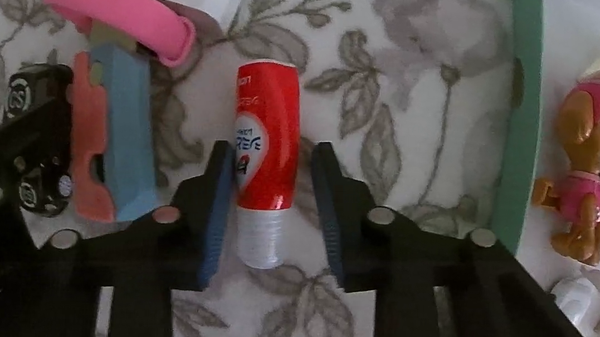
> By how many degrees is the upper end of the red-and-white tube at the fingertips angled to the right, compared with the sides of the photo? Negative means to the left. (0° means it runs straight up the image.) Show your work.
Ends: upper x=270, y=60; lower x=261, y=268
Result: 2
